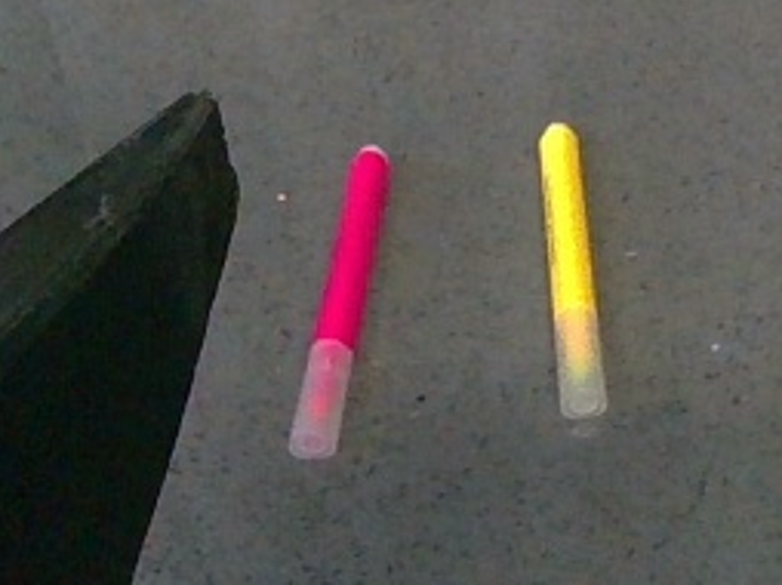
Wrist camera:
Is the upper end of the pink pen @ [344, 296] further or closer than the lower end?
further
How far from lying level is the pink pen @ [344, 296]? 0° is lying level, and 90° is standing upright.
7 deg
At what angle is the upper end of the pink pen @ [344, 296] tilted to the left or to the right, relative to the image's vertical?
right by 12 deg
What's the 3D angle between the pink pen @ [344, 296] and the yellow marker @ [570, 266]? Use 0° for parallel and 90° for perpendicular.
7 deg
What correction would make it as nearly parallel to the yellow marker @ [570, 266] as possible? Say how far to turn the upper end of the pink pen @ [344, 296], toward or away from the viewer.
turn it away from the viewer by 4 deg
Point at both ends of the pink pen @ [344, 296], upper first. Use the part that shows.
[377, 146] and [309, 459]
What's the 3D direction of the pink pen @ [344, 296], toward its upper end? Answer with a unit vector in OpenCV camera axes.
[0.13, -0.80, 0.58]
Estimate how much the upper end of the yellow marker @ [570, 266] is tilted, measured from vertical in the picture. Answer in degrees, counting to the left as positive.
5
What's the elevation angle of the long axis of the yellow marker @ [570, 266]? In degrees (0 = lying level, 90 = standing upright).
4 deg
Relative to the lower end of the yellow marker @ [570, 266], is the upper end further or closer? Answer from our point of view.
further
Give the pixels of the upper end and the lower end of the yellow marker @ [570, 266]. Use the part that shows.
[557, 124] and [584, 418]
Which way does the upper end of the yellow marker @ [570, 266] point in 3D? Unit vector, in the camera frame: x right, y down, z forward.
[0.03, -0.77, 0.63]
